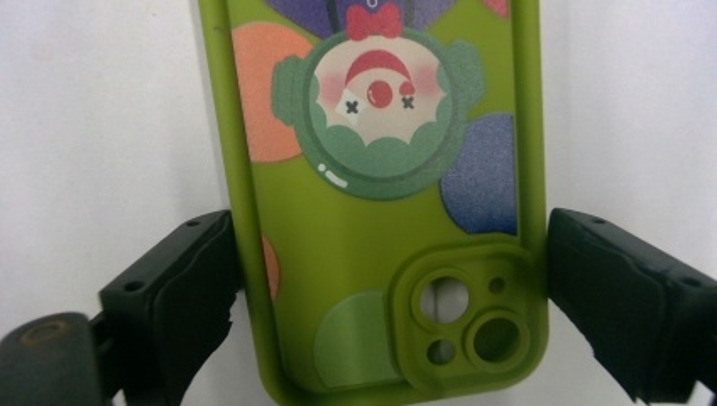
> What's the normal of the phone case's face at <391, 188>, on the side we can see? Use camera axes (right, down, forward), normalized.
[0.06, 0.14, -0.99]
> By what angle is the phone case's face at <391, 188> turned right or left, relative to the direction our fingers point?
Right by 3°.
